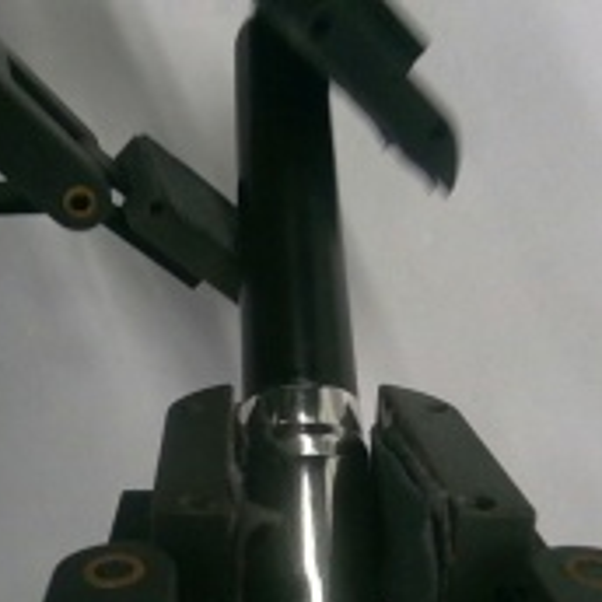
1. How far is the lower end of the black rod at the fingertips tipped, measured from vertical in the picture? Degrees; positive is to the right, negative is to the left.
3
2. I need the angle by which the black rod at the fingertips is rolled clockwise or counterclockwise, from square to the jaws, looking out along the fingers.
3° CCW.
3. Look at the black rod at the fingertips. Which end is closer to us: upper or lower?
Lower.
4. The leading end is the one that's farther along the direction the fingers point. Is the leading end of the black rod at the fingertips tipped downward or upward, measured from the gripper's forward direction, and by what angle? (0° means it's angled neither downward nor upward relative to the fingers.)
57° up.
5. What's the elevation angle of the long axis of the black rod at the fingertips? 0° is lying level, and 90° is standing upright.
7°.
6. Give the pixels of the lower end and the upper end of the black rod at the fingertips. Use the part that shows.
(x=300, y=394) and (x=277, y=16)
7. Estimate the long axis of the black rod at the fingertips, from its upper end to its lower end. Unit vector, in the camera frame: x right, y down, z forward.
(0.06, 0.91, -0.42)
